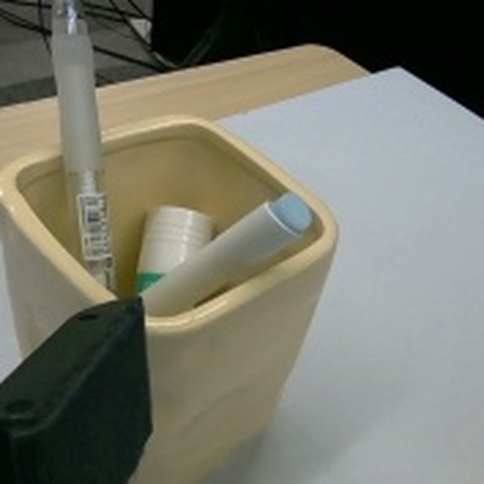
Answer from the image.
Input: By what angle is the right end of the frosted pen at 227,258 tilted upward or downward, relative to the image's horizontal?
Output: 34° up
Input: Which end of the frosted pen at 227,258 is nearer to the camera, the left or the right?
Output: right
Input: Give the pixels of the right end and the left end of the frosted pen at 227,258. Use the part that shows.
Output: 305,204 and 146,313
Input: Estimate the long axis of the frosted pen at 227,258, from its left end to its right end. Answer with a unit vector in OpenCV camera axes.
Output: [0.62, -0.44, -0.65]
